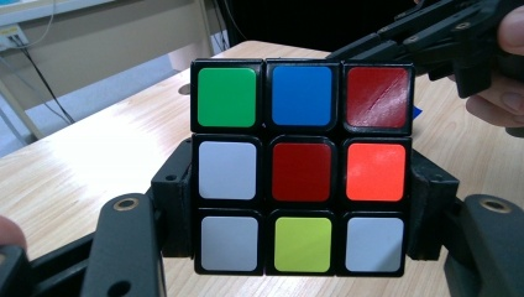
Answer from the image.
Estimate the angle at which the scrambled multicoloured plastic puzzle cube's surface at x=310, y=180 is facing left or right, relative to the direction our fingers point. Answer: 3 degrees left
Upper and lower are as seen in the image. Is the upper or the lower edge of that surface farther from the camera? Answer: lower
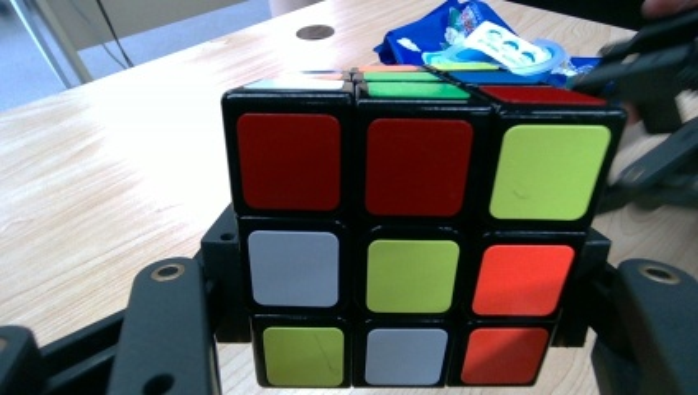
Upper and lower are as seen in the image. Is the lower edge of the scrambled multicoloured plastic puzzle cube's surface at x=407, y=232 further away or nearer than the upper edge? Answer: further away
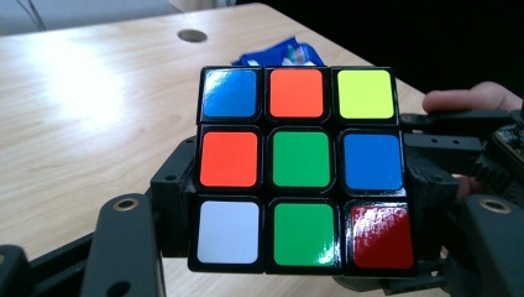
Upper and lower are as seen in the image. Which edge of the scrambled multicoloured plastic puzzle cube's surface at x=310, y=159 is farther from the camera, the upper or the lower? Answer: upper
